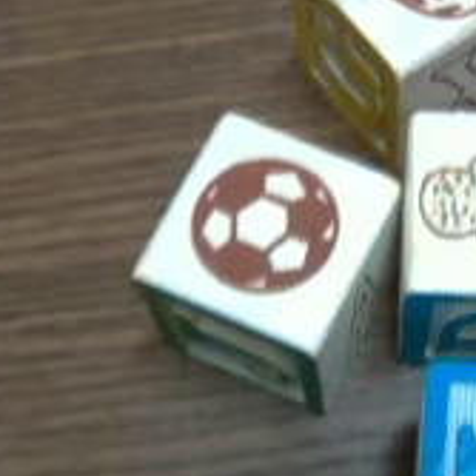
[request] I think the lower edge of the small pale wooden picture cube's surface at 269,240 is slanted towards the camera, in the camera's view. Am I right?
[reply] Yes.
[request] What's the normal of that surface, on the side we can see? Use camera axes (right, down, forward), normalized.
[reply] x=-0.15, y=-0.49, z=-0.86
